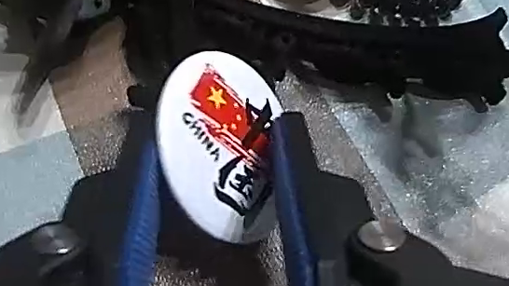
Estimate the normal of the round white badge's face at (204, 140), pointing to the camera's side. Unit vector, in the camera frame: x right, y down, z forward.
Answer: x=0.52, y=-0.35, z=-0.78
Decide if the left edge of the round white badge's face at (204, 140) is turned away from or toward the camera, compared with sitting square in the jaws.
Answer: toward
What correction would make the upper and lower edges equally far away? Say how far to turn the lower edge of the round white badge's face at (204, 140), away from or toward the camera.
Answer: turn it 23° away from the camera
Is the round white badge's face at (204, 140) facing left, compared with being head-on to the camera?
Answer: no
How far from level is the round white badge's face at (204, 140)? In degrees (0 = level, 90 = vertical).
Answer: 25°
